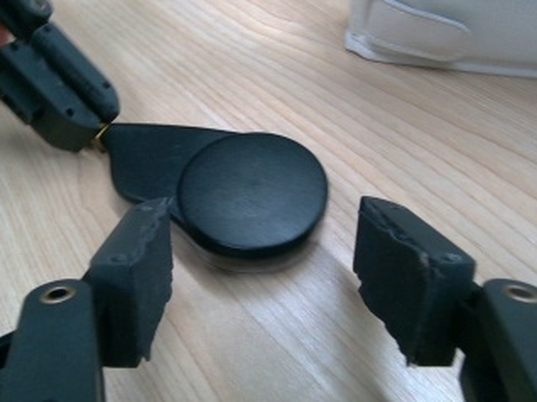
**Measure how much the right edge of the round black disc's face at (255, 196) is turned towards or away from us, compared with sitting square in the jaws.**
3° towards us

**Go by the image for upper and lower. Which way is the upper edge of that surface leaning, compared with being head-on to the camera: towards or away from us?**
away from us

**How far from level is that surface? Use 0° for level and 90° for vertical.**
3°

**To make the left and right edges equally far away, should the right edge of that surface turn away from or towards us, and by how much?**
0°

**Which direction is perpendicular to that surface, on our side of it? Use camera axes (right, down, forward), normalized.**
(0.03, -0.54, -0.84)

